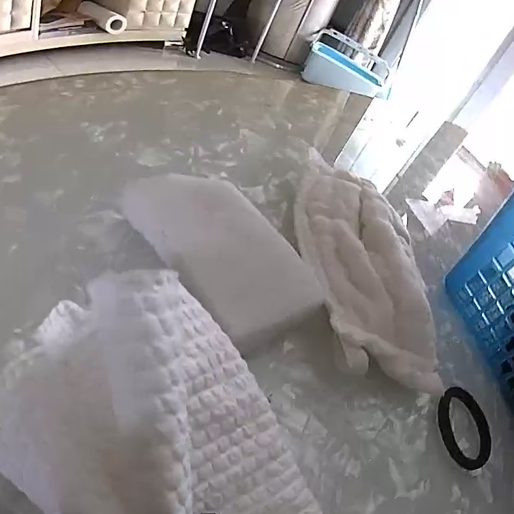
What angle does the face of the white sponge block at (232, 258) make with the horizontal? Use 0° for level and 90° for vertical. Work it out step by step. Normal (right, down, forward): x=0.35, y=-0.64, z=-0.68
Up: x=0.39, y=-0.65, z=-0.65
Result: 3°
